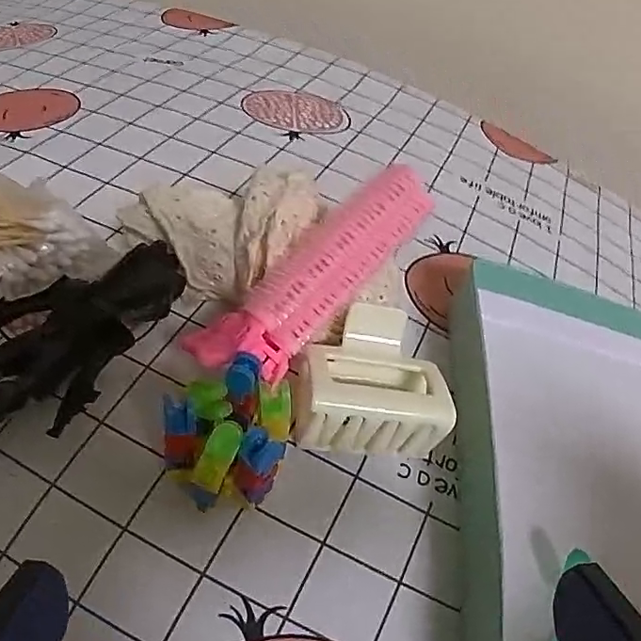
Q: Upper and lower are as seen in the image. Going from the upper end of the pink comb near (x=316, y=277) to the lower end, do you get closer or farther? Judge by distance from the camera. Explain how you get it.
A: Ends: lower (x=216, y=381); upper (x=419, y=177)
Axis, upper to lower (right, down, forward): x=-0.67, y=0.70, z=-0.24
Result: closer
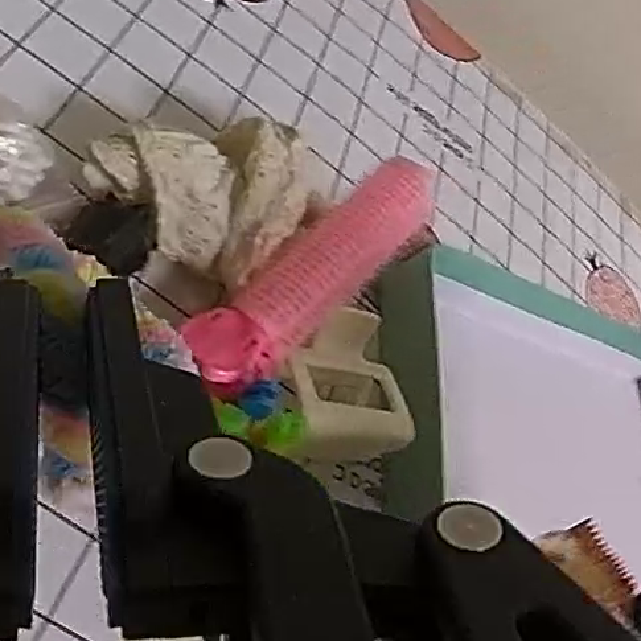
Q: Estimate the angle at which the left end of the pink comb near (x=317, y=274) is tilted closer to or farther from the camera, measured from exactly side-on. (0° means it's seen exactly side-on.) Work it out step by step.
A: Ends: left (x=203, y=377); right (x=427, y=166)
Axis, right to left (right, down, forward): x=-0.68, y=0.65, z=-0.34
Result: closer by 23 deg
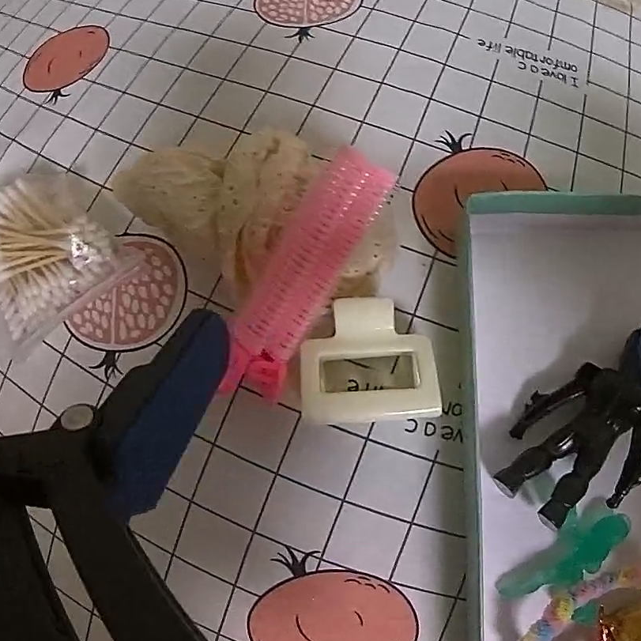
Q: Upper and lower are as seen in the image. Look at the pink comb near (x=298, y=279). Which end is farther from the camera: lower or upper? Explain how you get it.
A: Ends: upper (x=366, y=157); lower (x=234, y=402)
Axis, lower to upper (right, down, forward): x=0.46, y=-0.83, z=-0.31
Result: lower
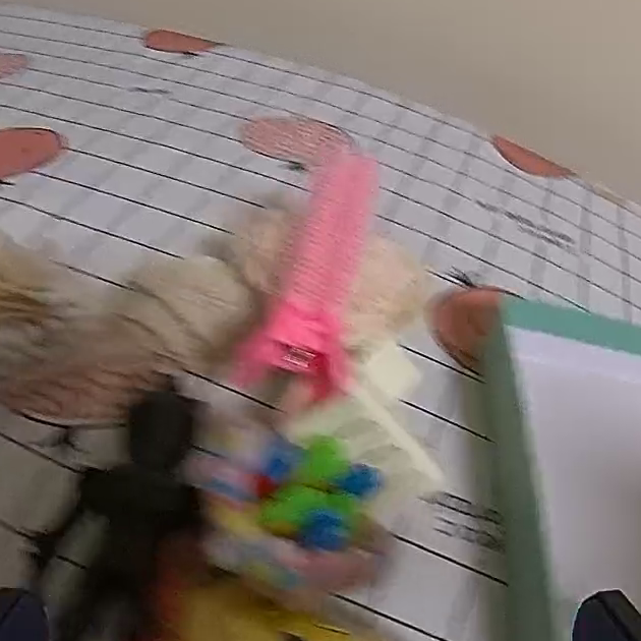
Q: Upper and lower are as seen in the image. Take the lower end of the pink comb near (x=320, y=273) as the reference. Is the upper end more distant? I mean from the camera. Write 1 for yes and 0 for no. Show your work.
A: Ends: upper (x=355, y=149); lower (x=286, y=398)
Axis, lower to upper (right, down, forward): x=0.21, y=-0.79, z=0.57
Result: 1
